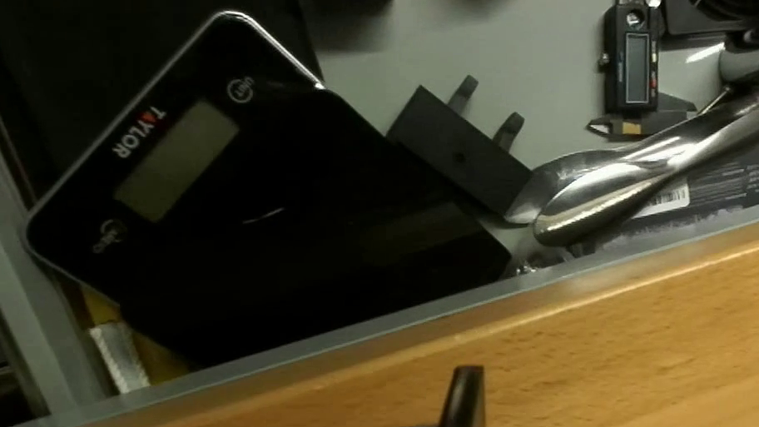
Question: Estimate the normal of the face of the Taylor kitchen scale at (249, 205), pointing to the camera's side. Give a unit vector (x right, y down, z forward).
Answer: (0.07, 0.06, -1.00)

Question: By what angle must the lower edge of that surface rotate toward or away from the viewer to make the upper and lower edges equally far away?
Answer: turn it toward the viewer by 3 deg

